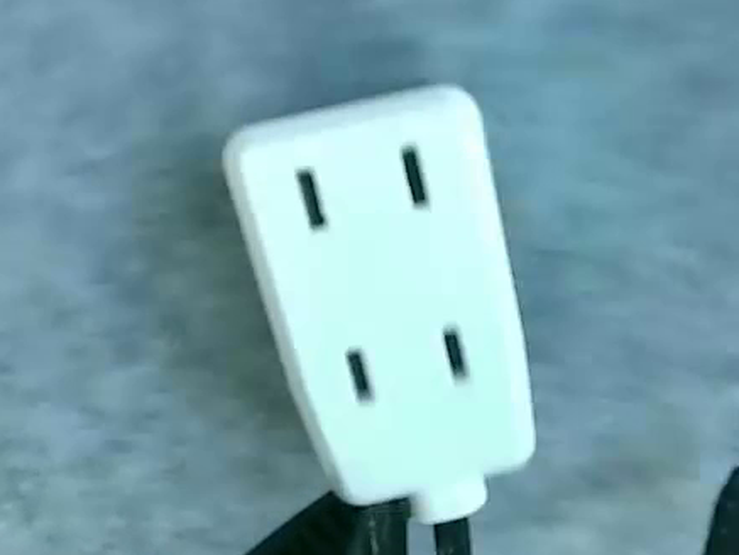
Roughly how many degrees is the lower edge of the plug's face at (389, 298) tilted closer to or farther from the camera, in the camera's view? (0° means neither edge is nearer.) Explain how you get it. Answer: Normal (right, down, forward): (-0.07, 0.29, -0.95)
Result: Farther by 19 degrees
